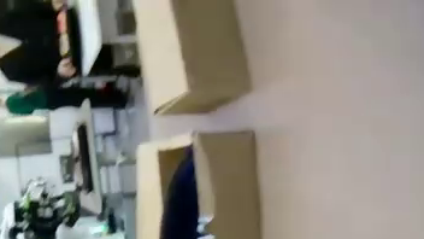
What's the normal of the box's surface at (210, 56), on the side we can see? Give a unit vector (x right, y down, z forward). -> [0.38, -0.12, -0.92]
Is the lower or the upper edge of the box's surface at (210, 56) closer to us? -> The lower edge.
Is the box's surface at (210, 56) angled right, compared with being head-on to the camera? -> Yes.
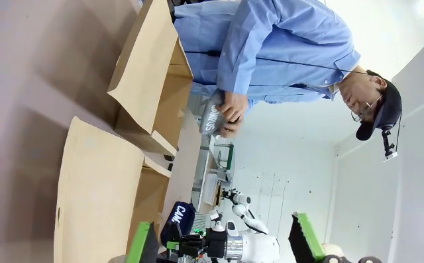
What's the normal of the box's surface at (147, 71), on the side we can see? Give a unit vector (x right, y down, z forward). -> [0.98, 0.17, -0.08]
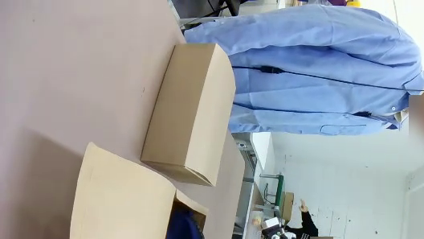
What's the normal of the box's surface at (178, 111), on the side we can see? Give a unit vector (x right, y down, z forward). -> [-0.29, -0.39, -0.87]
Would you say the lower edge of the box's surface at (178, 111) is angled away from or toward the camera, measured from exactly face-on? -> Toward the camera.
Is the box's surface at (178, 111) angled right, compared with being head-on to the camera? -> No.
